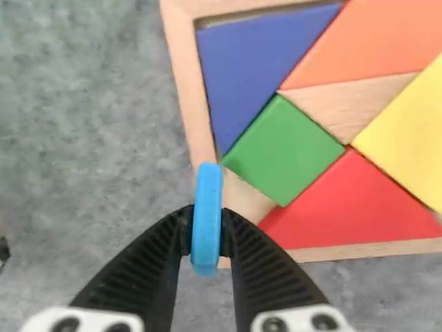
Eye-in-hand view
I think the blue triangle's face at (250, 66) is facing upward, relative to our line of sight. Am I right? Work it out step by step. Normal (right, down, forward): [0.02, 0.47, -0.88]
Result: No.
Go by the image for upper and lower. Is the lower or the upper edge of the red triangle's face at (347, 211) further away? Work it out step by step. Normal (right, down, forward): [-0.01, 0.45, -0.89]
Result: The lower edge.
